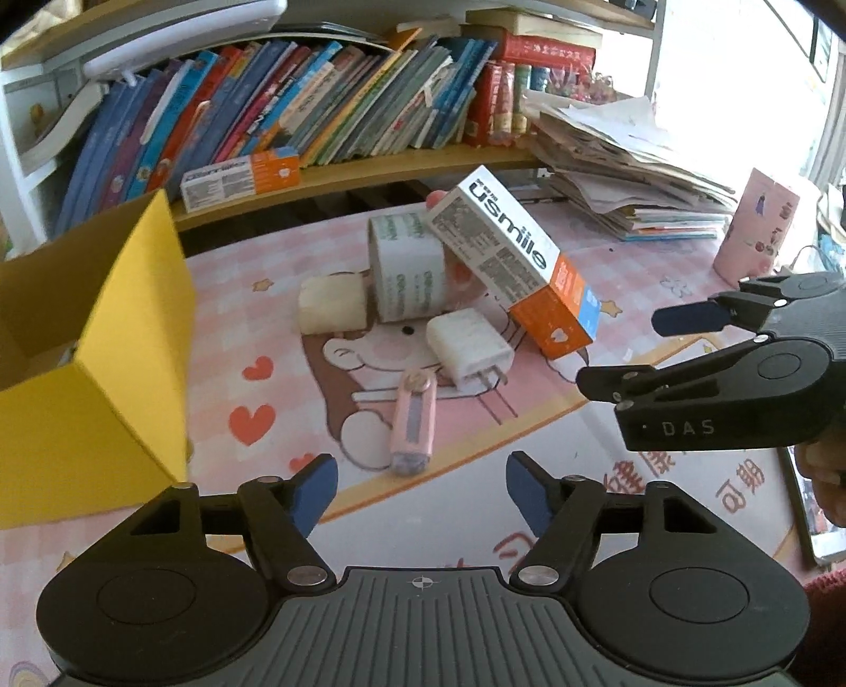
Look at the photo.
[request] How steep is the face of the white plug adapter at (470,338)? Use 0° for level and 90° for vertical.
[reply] 2 degrees
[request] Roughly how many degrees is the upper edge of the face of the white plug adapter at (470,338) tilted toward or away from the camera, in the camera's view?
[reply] 46 degrees away
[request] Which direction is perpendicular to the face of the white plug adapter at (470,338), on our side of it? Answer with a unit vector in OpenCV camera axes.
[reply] (0.05, -0.70, -0.71)
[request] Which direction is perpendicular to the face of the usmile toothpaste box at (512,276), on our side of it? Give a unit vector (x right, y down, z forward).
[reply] (-0.40, 0.62, -0.68)
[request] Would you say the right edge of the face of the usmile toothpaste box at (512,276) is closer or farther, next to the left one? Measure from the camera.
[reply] closer
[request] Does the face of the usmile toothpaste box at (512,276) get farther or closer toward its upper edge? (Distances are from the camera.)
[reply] closer
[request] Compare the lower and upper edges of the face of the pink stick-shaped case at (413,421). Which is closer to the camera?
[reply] lower
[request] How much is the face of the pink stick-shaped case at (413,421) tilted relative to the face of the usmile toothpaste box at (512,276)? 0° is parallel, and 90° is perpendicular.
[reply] 90 degrees
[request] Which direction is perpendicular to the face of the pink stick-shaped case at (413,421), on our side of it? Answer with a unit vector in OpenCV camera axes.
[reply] (0.07, -0.72, -0.69)
